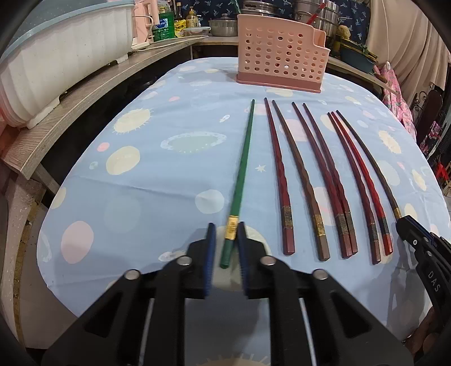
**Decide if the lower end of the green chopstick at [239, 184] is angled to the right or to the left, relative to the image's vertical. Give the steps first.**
Ends: lower [223, 268]; upper [253, 99]
Result: left

